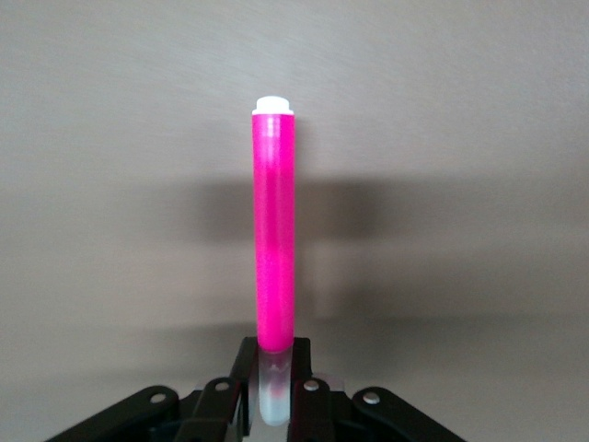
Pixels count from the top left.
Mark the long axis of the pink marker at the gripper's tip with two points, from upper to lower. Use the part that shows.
[276, 97] and [273, 351]

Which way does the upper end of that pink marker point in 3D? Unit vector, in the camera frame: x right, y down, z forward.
[0.02, -0.96, -0.28]

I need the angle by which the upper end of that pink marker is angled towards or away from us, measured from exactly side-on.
towards by 19 degrees

